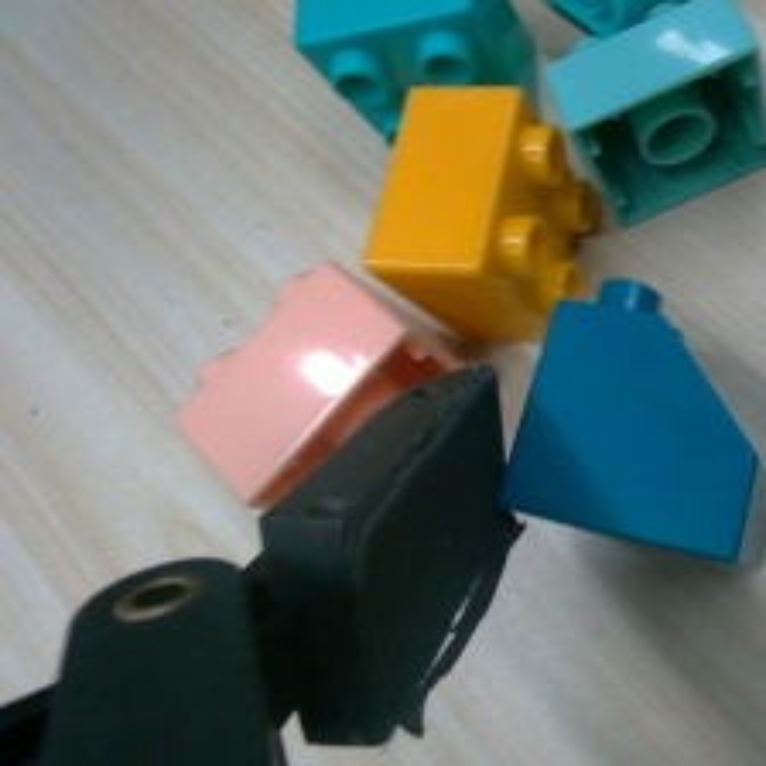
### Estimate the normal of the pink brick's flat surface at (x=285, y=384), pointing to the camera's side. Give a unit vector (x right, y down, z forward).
(-0.52, -0.26, -0.81)

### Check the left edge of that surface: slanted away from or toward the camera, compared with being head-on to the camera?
Away from the camera.

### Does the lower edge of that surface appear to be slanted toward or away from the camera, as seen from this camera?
Toward the camera.

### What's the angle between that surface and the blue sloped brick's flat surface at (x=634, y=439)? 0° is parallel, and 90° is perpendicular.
5°.

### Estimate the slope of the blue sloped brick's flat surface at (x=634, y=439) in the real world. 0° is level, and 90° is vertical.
5°.

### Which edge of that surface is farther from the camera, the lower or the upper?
The upper edge.

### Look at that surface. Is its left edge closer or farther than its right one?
Farther.

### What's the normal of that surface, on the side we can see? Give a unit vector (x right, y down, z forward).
(-0.45, -0.27, -0.85)

